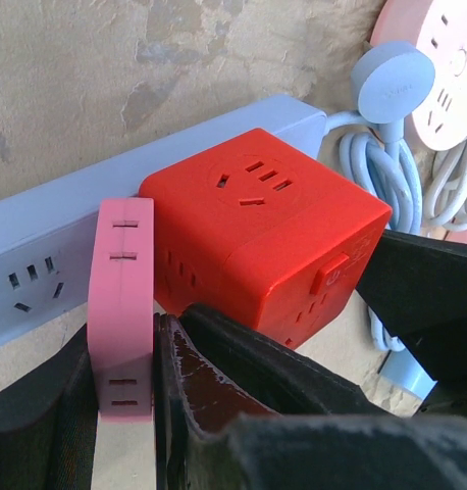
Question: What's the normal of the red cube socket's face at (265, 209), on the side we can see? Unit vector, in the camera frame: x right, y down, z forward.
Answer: x=0.12, y=-0.68, z=-0.73

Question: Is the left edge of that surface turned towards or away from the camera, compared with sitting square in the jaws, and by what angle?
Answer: away from the camera by 1°

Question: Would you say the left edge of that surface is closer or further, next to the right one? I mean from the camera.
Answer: closer

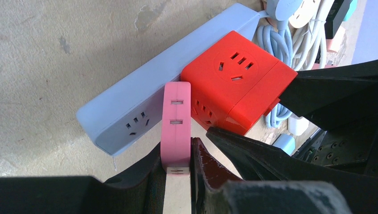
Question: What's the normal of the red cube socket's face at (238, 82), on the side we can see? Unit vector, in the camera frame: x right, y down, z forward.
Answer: x=0.00, y=-0.46, z=-0.89

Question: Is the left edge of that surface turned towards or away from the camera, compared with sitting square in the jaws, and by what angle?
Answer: 0°

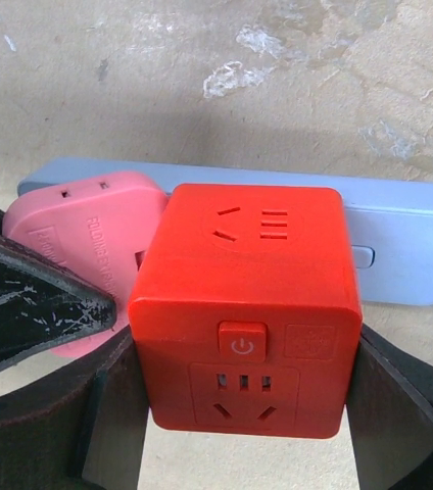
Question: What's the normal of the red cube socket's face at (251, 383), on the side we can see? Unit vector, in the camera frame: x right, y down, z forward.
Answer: x=-0.11, y=0.53, z=-0.84

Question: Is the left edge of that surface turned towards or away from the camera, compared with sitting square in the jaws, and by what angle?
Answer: away from the camera by 2°

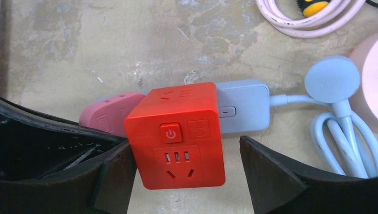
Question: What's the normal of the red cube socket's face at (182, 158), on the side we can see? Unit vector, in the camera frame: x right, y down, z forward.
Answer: x=-0.10, y=0.36, z=-0.93

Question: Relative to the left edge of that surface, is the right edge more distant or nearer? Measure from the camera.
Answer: nearer

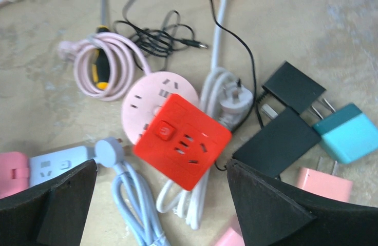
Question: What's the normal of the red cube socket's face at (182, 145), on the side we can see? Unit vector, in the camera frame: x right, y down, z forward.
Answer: x=0.03, y=0.03, z=-1.00

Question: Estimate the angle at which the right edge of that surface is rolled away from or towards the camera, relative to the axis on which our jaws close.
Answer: towards the camera by 5°

